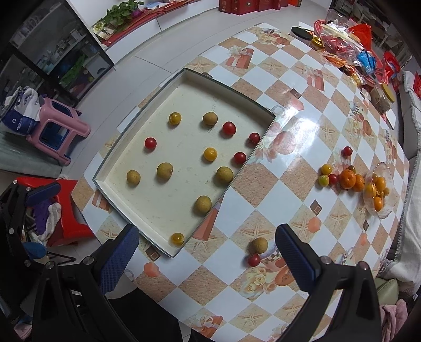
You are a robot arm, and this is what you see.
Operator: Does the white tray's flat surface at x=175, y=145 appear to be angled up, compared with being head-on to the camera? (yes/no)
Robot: yes
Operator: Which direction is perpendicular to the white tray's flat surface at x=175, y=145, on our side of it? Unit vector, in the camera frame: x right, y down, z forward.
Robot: x=-0.05, y=-0.18, z=-0.98
